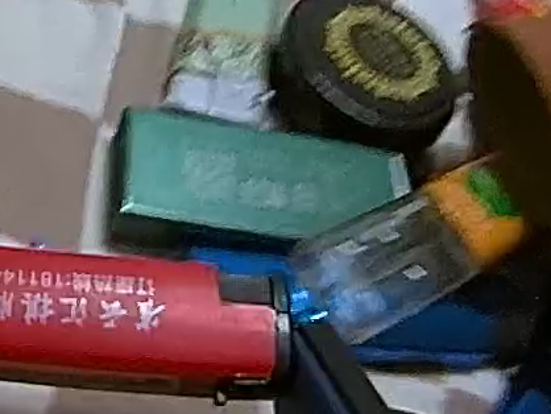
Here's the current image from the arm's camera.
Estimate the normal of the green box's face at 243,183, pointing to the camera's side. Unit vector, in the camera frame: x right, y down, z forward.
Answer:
(0.34, -0.53, -0.78)
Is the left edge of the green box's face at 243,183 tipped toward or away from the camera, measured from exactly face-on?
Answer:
toward
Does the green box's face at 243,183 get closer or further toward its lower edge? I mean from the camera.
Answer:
closer
